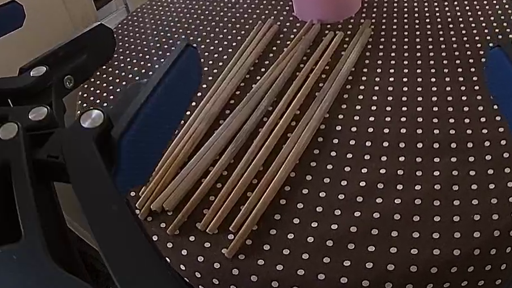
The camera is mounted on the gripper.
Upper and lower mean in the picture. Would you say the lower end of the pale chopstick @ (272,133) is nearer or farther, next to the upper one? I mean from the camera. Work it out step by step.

Ends: lower (204,230); upper (338,31)
Axis, upper to lower (right, down, forward): (-0.50, 0.74, -0.45)
Result: Nearer

